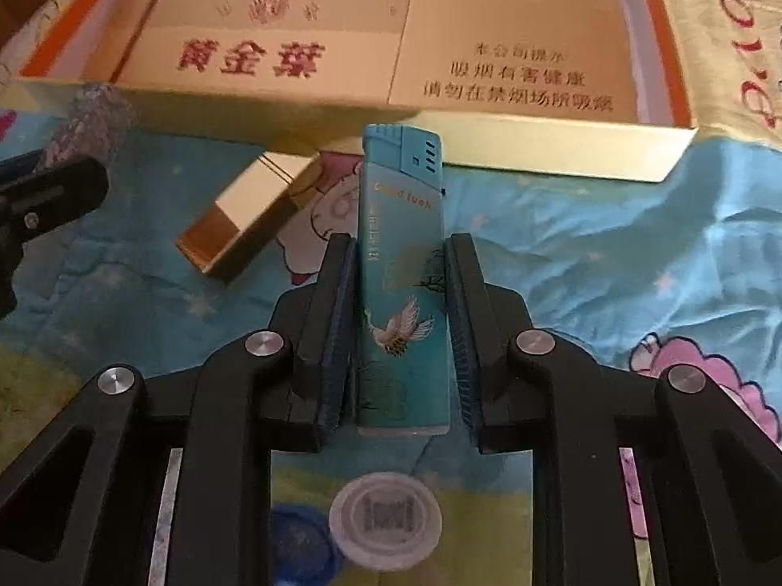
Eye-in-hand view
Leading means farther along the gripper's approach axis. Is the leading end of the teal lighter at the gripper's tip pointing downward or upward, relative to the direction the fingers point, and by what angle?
up by 40 degrees
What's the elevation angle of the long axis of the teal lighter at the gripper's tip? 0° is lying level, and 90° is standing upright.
2 degrees
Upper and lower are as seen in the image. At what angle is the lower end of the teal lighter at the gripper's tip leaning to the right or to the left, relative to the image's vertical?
right by 1 degree
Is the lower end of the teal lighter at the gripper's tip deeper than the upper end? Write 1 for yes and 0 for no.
0
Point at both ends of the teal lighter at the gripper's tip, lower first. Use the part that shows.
x=403, y=434 and x=399, y=124
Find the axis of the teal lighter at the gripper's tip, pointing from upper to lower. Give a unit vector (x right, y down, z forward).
[0.00, 0.96, -0.26]
